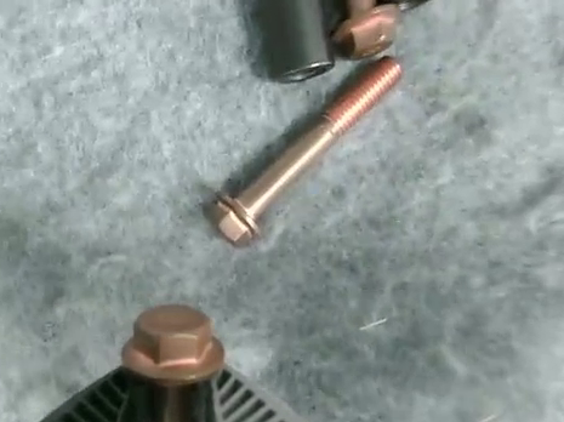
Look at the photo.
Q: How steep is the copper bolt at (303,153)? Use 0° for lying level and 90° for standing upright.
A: 6 degrees
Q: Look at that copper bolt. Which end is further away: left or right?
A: Right
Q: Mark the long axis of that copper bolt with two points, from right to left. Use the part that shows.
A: (398,62) and (221,233)
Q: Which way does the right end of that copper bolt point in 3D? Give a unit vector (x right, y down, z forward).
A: [0.70, -0.68, 0.20]
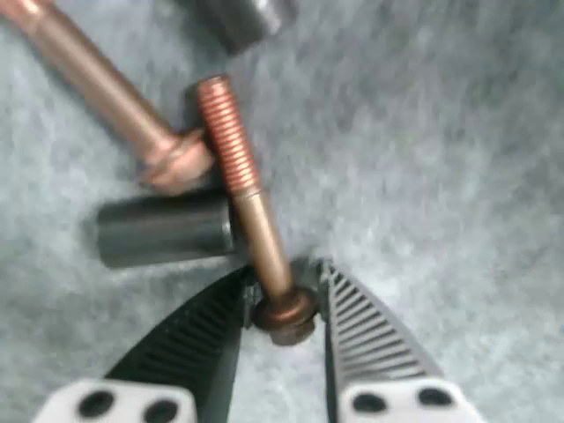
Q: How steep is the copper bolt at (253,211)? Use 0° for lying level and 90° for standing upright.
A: 6 degrees
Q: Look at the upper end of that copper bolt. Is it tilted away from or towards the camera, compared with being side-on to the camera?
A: Towards
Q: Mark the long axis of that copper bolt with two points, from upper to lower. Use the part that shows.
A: (210,78) and (295,343)
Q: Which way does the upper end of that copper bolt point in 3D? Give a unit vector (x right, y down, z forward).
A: [-0.26, -0.89, -0.39]
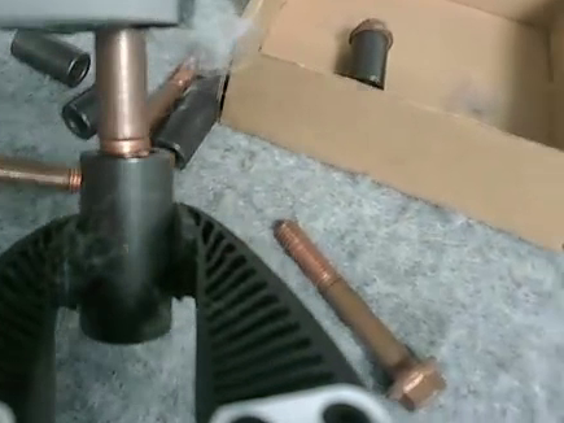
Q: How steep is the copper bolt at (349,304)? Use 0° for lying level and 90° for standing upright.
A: 4 degrees
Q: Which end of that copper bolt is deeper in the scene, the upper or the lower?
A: Upper
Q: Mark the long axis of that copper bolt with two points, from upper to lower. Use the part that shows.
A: (278,222) and (430,400)
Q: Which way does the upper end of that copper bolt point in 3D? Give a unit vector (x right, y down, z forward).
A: [-0.61, -0.71, 0.35]
